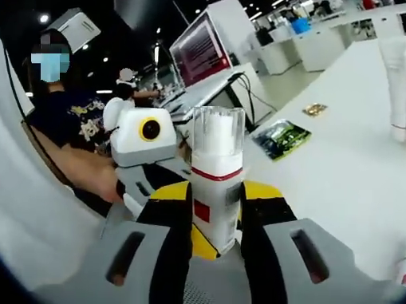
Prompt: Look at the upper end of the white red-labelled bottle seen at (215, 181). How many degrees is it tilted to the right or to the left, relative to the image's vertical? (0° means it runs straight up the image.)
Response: Right by 1°.

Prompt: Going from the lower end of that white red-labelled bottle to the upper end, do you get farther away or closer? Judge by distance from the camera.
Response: Closer.

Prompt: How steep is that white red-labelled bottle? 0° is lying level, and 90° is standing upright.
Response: 57°.

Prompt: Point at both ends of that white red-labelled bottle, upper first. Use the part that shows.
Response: (216, 107) and (214, 254)

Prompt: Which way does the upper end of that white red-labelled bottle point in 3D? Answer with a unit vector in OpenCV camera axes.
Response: [0.00, -0.96, -0.28]

